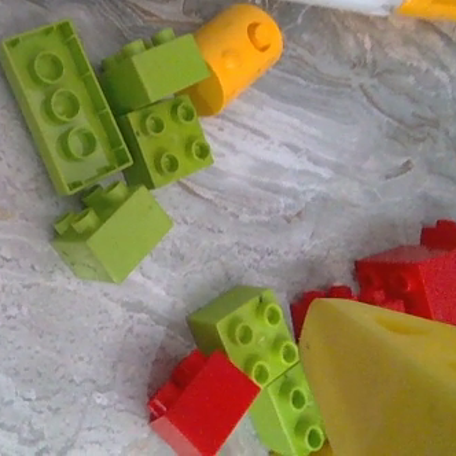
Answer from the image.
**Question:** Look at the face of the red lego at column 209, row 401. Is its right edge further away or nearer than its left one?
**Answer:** Further away.

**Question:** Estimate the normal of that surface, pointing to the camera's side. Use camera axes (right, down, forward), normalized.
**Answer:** [0.34, -0.34, -0.88]

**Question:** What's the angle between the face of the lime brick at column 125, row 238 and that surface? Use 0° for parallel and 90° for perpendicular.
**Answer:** 25 deg.

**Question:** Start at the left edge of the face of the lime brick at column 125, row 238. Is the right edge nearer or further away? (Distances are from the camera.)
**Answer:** Further away.

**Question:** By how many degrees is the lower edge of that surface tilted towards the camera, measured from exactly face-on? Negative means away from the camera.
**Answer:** 1

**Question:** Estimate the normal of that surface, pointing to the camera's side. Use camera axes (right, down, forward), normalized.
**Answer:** [0.64, -0.04, -0.77]

